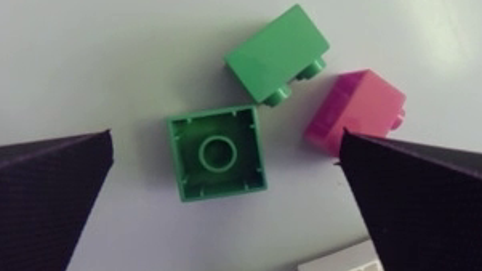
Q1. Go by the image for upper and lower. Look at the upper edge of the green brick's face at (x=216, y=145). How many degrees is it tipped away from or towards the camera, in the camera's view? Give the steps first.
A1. Normal (right, down, forward): x=0.01, y=0.14, z=-0.99
Result: Towards by 9 deg.

